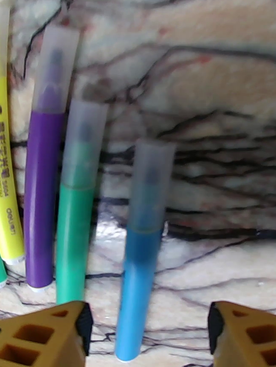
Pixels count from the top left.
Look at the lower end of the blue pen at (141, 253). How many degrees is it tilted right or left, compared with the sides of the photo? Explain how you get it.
Ends: lower (127, 361); upper (155, 140)
Result: 7° left.
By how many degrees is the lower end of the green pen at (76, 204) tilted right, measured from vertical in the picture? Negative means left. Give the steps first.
Ends: lower (69, 305); upper (89, 101)
Result: -6
